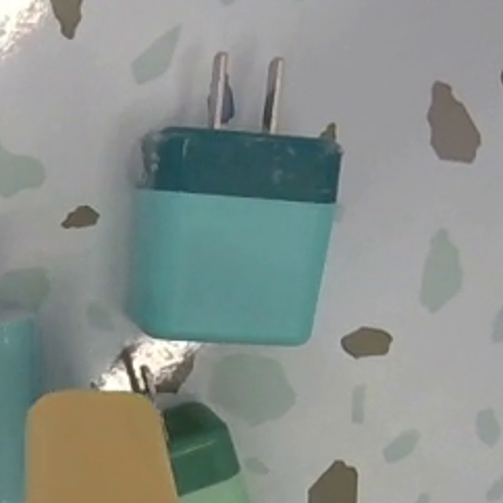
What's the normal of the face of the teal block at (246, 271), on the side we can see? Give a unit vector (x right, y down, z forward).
x=0.28, y=0.10, z=-0.95
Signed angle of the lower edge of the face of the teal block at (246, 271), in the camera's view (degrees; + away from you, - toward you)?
7
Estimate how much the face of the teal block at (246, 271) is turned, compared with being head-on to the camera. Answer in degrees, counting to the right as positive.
16
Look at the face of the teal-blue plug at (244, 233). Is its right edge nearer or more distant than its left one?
more distant
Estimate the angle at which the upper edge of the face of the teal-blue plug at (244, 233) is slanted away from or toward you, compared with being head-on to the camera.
4° toward
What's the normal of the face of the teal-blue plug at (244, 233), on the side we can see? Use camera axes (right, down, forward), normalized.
x=0.29, y=0.09, z=-0.95
